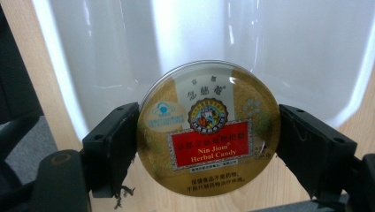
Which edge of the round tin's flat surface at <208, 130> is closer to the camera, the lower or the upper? The upper edge.
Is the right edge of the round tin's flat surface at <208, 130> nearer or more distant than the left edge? More distant.
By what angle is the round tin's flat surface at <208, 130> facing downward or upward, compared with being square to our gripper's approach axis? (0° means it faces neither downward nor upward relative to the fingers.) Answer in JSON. {"direction": "up", "degrees": 2}
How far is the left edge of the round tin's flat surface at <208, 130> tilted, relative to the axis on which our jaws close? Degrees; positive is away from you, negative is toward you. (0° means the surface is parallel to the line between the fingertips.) -5
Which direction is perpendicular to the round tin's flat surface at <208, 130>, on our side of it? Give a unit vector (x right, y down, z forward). x=0.10, y=0.28, z=-0.96
